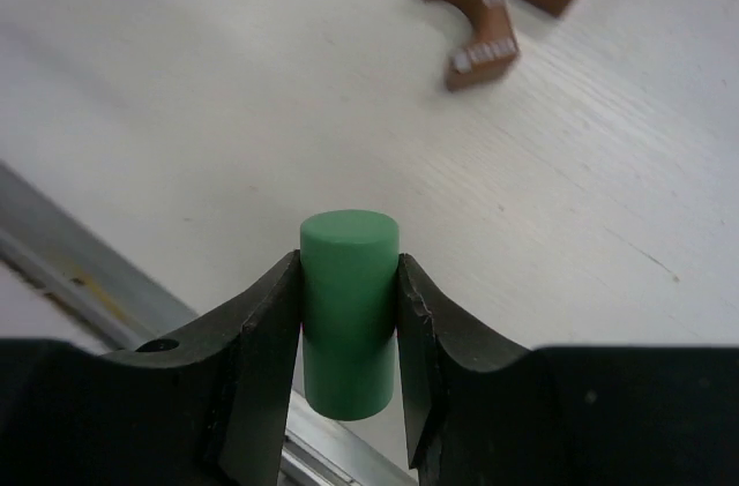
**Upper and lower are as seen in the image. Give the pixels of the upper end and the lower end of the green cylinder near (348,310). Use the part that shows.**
(351,210) and (345,419)

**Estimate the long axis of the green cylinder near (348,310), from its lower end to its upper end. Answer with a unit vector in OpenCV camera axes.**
(0.04, -0.94, -0.33)

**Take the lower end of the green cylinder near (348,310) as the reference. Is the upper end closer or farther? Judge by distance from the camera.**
closer

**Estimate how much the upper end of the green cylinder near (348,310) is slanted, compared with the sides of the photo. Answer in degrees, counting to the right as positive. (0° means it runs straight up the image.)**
2

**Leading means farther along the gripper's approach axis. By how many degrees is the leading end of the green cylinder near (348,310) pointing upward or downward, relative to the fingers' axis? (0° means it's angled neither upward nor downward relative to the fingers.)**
55 degrees up

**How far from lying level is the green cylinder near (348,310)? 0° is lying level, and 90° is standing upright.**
19 degrees

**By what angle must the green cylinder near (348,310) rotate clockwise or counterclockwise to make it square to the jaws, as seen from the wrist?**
turn it 2 degrees CCW

